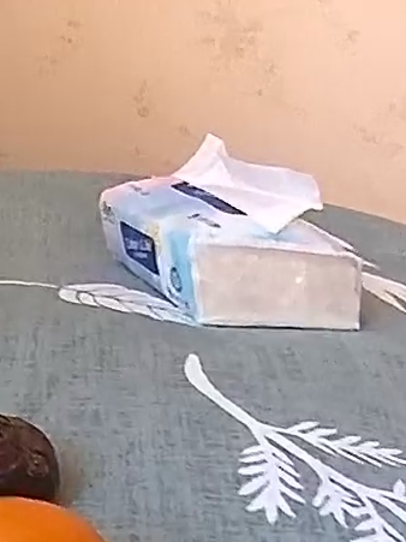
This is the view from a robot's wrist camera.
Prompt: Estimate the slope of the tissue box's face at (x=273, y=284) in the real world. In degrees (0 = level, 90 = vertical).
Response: 88 degrees

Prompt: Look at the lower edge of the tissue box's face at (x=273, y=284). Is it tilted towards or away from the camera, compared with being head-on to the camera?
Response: away from the camera

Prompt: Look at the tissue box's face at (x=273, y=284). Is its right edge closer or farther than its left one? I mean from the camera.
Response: farther

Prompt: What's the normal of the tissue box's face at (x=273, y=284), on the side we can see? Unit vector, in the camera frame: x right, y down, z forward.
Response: [0.38, 0.22, -0.90]

